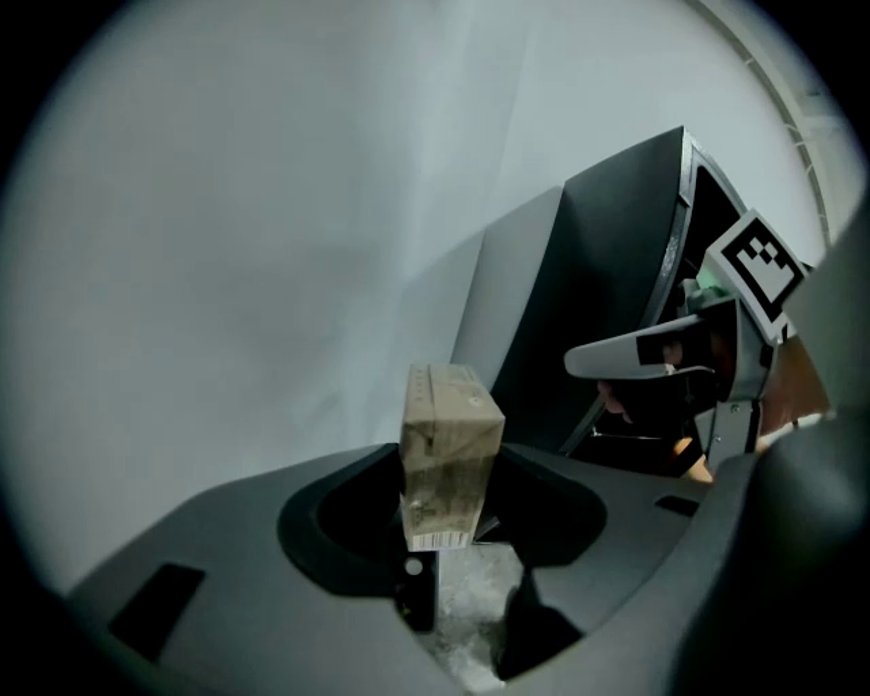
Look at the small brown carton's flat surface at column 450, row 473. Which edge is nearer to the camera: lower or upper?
upper
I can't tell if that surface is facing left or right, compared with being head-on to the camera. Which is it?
right
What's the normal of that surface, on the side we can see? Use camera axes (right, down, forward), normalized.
(0.10, 0.19, -0.98)
